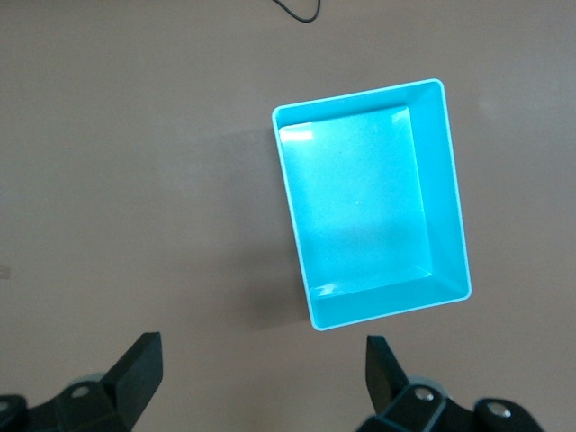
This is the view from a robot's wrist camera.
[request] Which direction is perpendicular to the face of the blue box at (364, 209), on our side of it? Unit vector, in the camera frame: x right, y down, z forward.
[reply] (0.05, 0.07, -1.00)
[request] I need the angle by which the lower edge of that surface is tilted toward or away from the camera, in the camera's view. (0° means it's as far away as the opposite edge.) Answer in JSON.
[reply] {"direction": "away", "degrees": 3}
